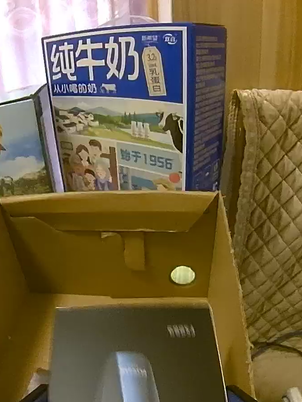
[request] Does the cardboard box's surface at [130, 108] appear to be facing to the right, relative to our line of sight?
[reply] no
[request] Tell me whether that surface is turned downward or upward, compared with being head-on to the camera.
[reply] down
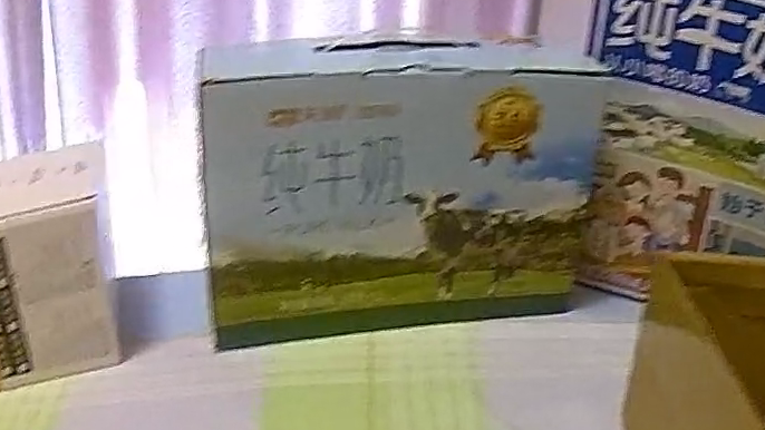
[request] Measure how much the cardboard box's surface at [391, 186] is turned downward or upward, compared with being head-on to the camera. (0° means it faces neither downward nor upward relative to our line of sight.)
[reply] 22 degrees down
